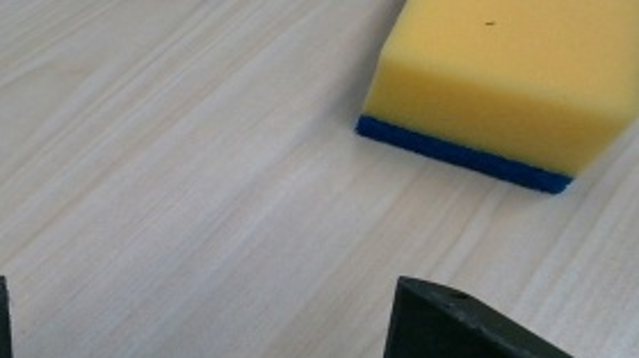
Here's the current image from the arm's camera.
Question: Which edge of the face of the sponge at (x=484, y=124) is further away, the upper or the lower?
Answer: lower

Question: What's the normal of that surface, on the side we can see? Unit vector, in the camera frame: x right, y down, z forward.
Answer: [-0.32, 0.68, -0.66]

